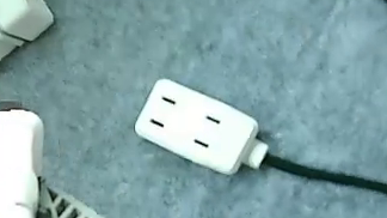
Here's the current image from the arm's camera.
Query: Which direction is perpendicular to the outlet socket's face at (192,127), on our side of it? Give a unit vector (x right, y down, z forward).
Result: x=-0.08, y=-0.13, z=-0.99
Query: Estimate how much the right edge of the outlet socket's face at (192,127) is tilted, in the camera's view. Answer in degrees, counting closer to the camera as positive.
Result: 5
